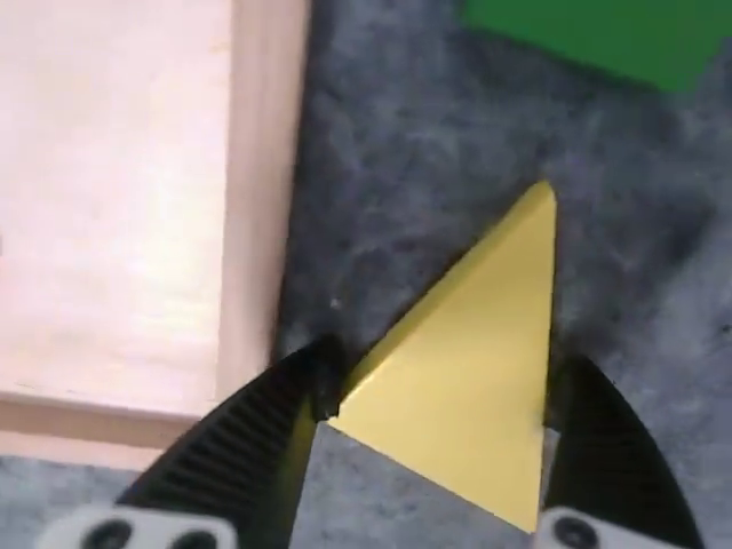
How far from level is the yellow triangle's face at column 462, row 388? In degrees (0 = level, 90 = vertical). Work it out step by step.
Normal (right, down, forward): (0.00, 0.46, -0.89)
Up: (0.00, 0.55, -0.83)
Result: 6°
